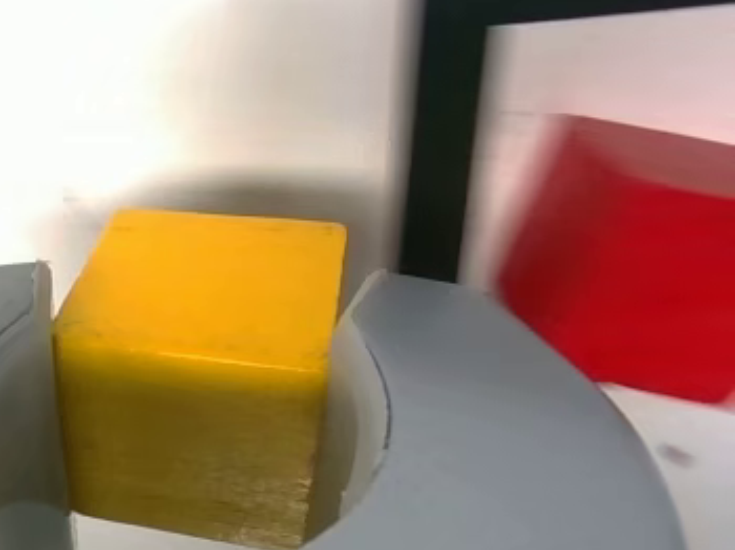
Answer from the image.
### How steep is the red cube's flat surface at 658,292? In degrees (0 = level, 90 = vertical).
6°

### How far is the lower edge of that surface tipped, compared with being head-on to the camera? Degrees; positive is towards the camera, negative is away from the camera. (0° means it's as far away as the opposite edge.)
-29

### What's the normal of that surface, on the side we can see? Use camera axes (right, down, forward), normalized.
x=-0.01, y=0.46, z=-0.89

